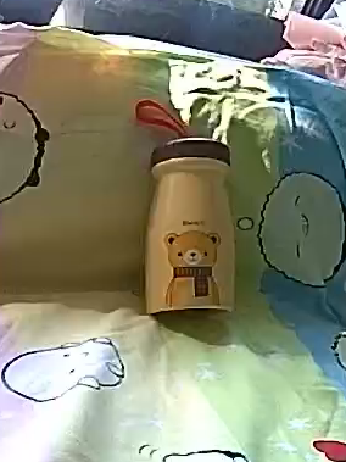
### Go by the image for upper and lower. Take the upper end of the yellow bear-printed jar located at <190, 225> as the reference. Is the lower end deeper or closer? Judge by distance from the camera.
Closer.

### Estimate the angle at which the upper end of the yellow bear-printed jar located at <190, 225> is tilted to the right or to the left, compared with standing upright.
Left by 21 degrees.

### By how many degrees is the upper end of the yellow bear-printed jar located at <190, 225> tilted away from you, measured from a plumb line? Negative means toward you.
36

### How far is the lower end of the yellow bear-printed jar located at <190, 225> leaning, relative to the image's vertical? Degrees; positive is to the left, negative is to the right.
0

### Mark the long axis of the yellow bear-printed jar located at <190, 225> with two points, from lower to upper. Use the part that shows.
<190, 312> and <191, 138>

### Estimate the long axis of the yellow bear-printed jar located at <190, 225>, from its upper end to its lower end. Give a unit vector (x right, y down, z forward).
[0.02, 0.95, -0.32]

